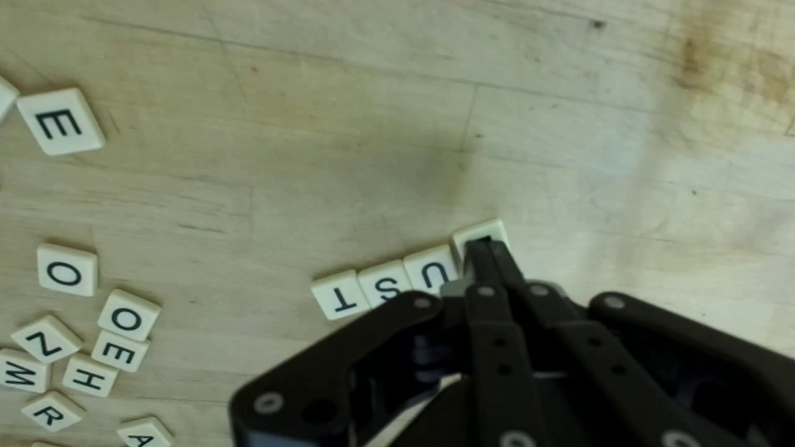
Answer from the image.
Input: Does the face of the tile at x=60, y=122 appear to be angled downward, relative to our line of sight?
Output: yes
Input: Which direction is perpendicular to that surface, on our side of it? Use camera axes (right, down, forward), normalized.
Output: (0.04, 0.48, -0.88)
